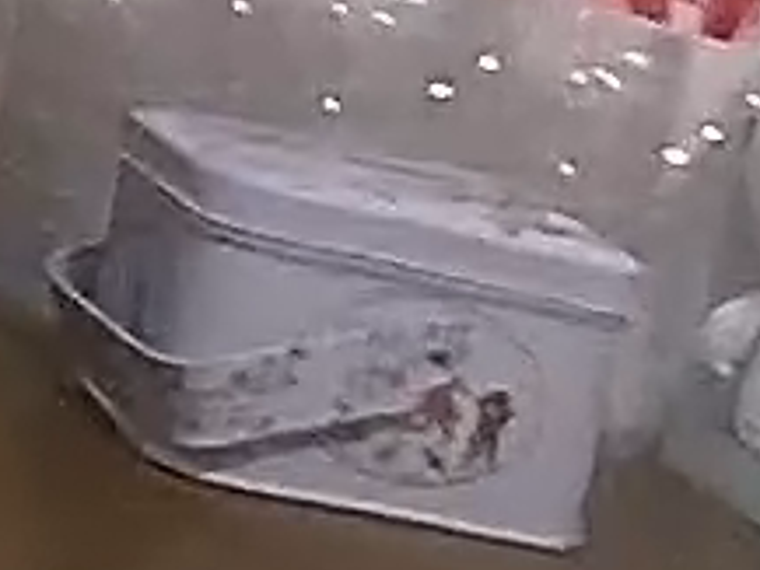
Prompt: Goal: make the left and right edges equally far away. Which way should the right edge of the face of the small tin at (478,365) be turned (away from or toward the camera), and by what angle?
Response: Turn it 26 degrees toward the camera.

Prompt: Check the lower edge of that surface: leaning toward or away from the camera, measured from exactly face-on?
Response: Away from the camera.

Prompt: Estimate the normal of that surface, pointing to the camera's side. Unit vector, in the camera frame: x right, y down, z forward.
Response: (0.39, 0.22, -0.90)

